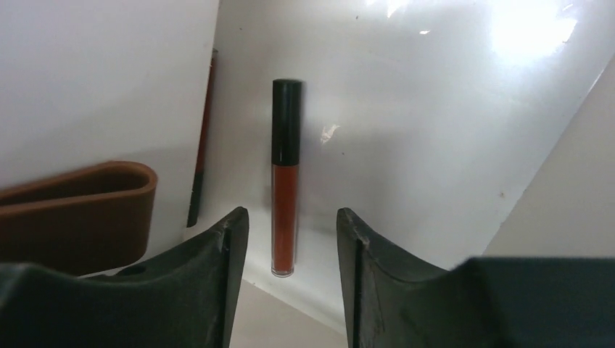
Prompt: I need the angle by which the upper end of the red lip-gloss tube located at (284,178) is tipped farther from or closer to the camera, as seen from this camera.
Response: closer by 25°

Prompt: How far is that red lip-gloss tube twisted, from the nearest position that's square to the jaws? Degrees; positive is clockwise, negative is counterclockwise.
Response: 2

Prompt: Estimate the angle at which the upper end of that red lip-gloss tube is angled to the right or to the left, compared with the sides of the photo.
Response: 0°

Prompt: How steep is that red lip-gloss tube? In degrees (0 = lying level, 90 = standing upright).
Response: 1°

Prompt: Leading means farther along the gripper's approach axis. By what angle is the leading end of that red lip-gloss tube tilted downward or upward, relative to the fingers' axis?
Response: up by 63°

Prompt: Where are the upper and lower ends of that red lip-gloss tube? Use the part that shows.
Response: (285,79) and (284,277)

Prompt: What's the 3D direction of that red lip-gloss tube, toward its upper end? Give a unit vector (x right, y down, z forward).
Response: [0.03, -0.93, -0.38]

